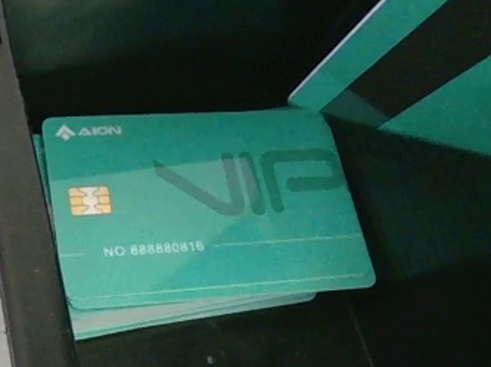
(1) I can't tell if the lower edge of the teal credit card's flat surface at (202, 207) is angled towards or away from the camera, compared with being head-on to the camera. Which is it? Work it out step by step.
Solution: Normal (right, down, forward): [0.35, -0.44, -0.82]
Result: towards the camera
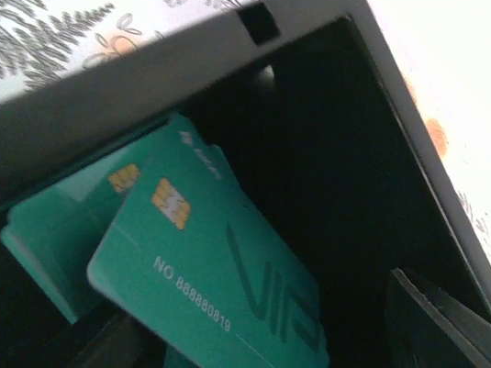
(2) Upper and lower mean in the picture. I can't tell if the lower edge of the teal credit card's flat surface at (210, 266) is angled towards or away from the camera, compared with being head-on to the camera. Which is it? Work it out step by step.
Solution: Normal (right, down, forward): [0.81, -0.39, -0.44]
Result: towards the camera
